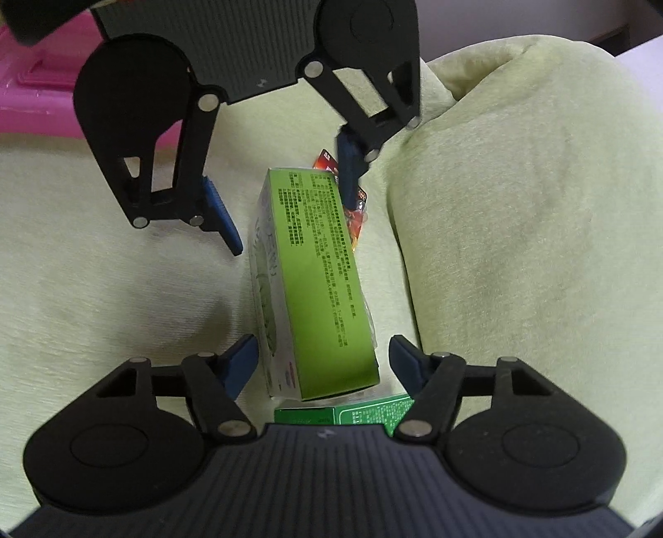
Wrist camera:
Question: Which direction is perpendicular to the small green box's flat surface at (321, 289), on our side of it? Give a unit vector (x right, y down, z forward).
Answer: x=0.28, y=-0.34, z=-0.90

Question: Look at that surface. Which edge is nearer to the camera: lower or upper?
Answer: lower

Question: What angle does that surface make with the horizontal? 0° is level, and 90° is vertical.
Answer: 30 degrees

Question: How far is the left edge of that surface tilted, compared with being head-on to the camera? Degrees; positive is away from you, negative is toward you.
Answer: -15

